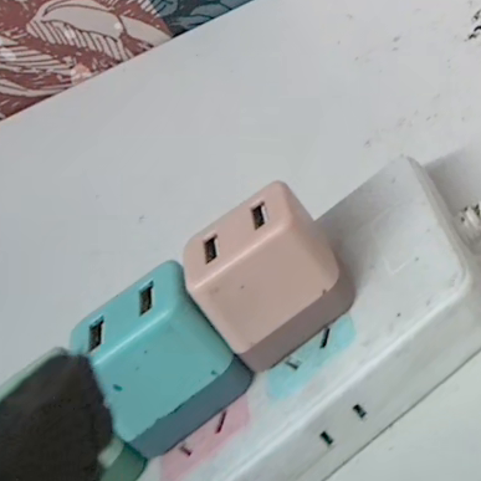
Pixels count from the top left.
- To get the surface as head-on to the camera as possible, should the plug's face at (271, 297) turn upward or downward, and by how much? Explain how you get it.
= Normal (right, down, forward): [0.14, 0.59, -0.79]
Result: Turn it upward by 40 degrees.
